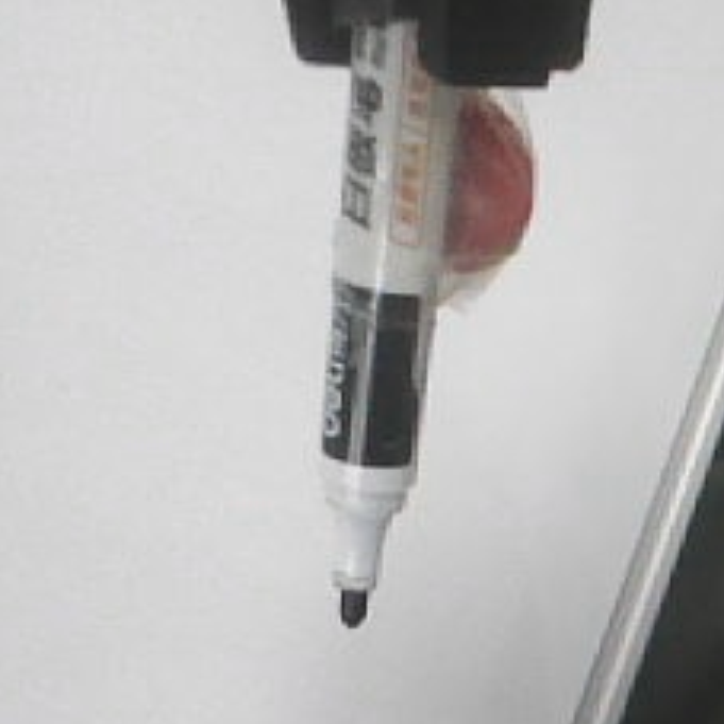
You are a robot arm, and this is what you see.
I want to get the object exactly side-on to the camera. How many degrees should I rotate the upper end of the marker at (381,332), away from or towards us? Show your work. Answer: Ends: upper (417,24); lower (346,626)
Axis, lower to upper (right, down, forward): [0.12, -0.91, -0.39]
Result: turn it away from us by 23°
